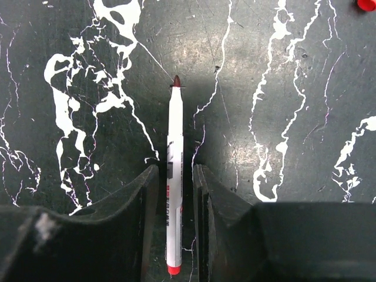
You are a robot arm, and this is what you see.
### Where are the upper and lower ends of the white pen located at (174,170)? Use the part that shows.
(176,75) and (172,274)

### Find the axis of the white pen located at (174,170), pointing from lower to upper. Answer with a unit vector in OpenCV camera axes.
x=0.03, y=-0.98, z=-0.22

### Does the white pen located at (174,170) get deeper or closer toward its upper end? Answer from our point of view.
closer

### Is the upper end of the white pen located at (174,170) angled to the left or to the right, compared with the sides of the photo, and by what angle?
1° right

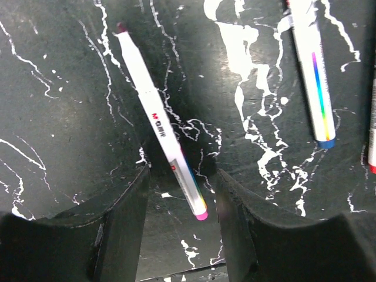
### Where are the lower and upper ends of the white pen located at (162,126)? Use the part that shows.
(203,220) and (117,25)

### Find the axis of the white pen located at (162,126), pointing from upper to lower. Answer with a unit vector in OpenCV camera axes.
x=0.33, y=0.82, z=0.46

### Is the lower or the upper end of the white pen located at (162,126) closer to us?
upper

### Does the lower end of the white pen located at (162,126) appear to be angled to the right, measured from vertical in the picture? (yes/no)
yes

